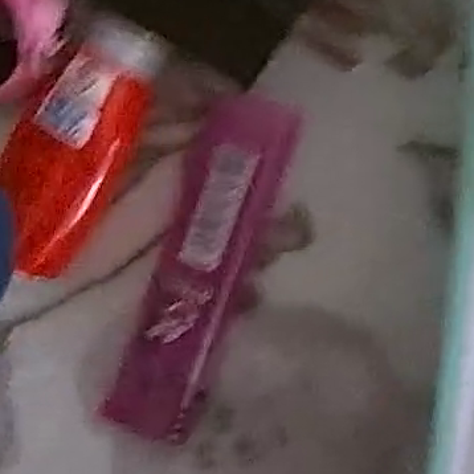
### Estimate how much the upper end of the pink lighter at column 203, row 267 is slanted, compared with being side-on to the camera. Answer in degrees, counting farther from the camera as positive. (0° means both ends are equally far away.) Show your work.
Ends: upper column 262, row 97; lower column 144, row 436
Axis, lower to upper (right, down, forward): x=0.32, y=-0.94, z=-0.07
Result: -7

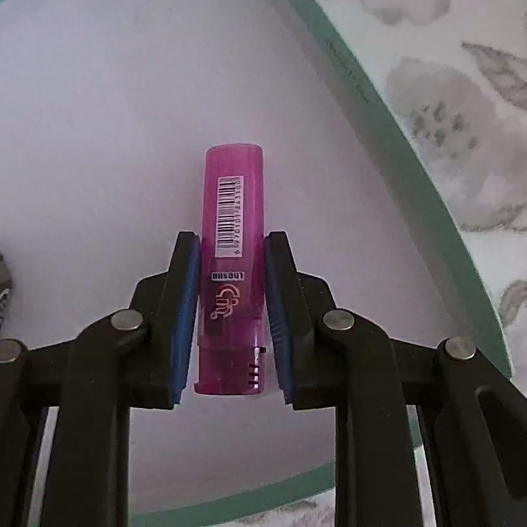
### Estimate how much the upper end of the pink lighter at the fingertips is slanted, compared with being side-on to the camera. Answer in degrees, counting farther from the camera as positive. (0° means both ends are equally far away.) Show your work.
Ends: upper column 232, row 144; lower column 232, row 395
Axis, lower to upper (right, down, forward): x=-0.02, y=-0.99, z=0.10
Result: 6

